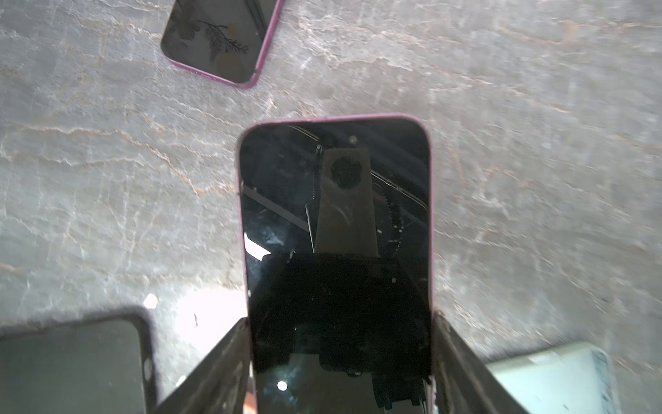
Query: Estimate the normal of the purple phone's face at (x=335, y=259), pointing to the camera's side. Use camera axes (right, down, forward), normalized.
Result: x=-0.05, y=0.08, z=-1.00
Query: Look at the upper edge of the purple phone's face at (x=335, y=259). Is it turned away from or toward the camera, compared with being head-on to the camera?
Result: Toward.
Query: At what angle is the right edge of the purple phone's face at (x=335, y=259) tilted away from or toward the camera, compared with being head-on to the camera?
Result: 2° toward.
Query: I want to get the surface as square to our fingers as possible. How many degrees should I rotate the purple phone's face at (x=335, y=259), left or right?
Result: Turn it 1° right.
